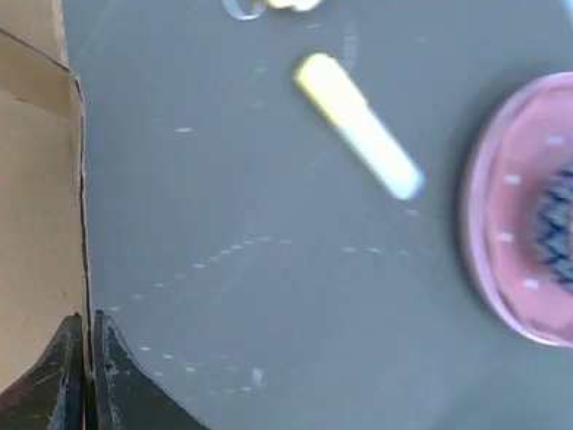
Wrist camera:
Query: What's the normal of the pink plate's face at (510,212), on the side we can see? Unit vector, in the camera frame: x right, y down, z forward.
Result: x=0.62, y=0.00, z=-0.78
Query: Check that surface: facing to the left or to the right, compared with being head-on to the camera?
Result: right
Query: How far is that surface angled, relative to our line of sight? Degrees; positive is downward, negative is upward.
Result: 1
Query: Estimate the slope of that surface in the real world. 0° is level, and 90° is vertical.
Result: 1 degree
